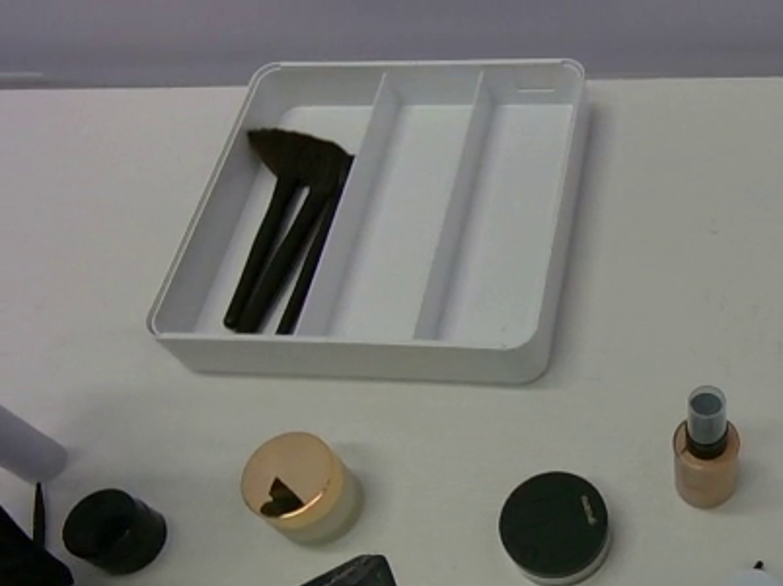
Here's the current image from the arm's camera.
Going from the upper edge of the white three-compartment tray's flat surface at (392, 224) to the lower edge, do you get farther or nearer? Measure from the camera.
Nearer
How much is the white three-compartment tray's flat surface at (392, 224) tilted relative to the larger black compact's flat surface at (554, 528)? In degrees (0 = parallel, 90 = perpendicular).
4°
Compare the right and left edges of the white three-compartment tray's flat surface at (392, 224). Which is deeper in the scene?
Left
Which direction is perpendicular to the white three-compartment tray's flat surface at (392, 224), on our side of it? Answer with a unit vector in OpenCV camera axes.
[-0.29, -0.62, -0.73]
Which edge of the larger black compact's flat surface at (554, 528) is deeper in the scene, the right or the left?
Left
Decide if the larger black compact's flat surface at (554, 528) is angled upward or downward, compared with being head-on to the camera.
Up
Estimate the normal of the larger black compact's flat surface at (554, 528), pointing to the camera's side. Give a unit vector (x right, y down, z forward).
[-0.35, -0.57, -0.74]
